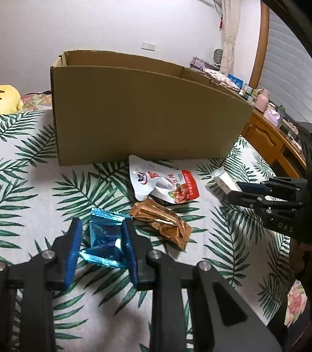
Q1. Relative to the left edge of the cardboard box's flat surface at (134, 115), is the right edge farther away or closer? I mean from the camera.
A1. Farther away.

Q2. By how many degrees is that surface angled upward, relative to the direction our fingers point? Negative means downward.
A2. -36

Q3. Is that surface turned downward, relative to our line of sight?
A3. Yes.

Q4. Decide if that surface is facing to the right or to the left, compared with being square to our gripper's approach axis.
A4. Right.

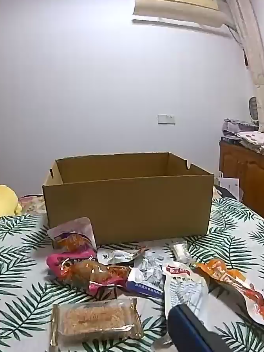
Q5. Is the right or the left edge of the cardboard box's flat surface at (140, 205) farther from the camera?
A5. Right.

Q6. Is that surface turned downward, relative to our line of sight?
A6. Yes.

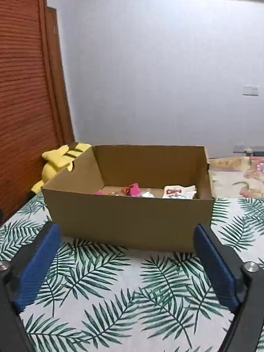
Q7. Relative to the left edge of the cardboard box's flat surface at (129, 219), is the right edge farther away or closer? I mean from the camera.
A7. Closer.

